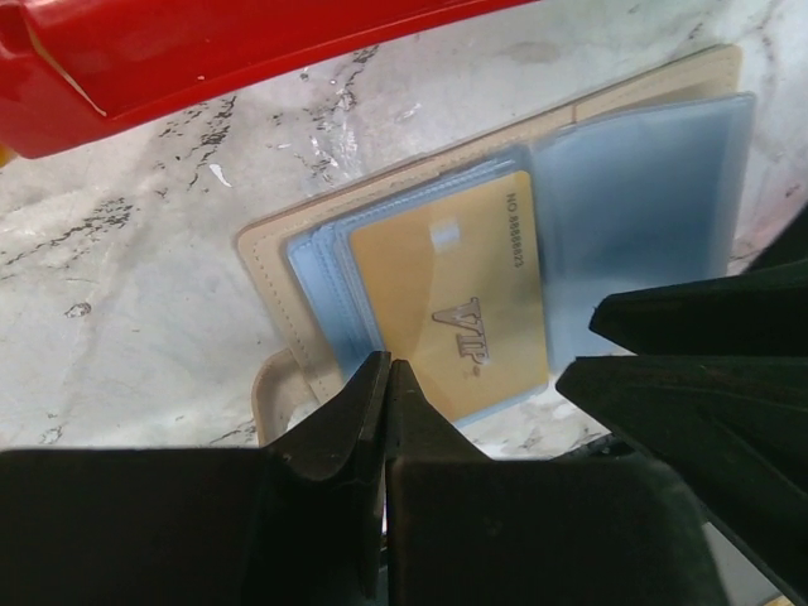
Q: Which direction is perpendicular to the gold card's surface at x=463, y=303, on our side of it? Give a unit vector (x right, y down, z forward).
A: [0.31, 0.49, -0.81]
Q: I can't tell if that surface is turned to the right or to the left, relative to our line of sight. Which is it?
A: Right
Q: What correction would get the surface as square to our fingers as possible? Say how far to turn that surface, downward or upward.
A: Turn it 18 degrees down
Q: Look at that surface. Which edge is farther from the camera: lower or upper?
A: Lower
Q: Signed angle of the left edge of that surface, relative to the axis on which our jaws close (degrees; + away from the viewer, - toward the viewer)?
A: -18
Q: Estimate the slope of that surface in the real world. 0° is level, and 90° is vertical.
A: 2 degrees
